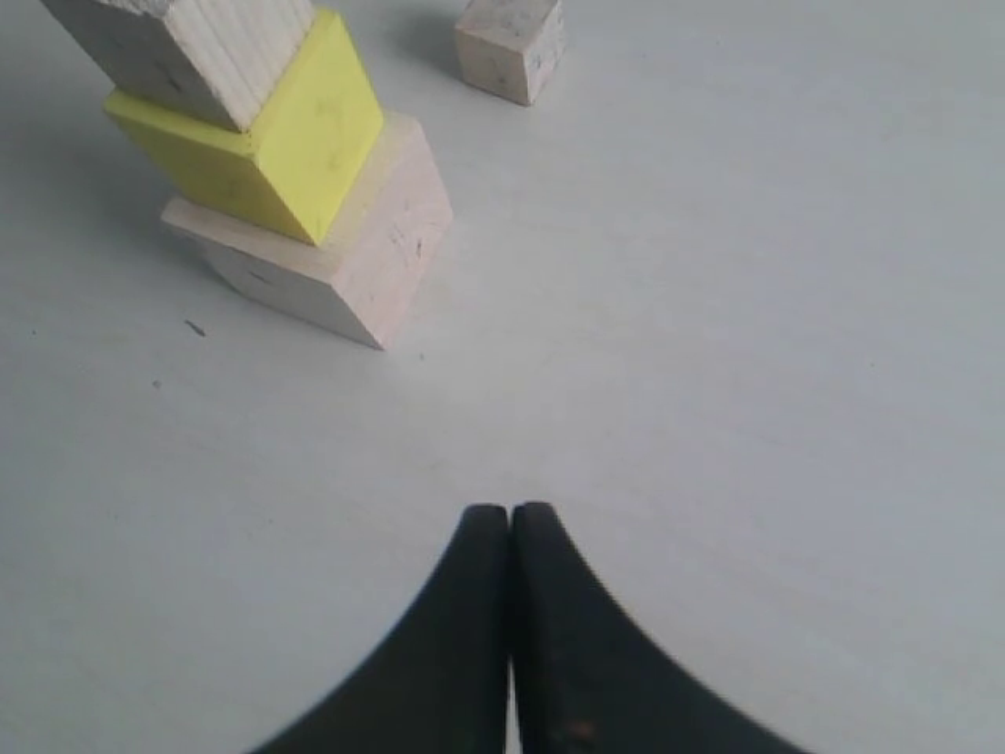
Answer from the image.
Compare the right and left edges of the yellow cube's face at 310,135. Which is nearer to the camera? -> The left edge
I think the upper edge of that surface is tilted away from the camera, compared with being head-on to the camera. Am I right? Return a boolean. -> False
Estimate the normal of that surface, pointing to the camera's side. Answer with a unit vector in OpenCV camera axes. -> [0.89, 0.37, -0.25]
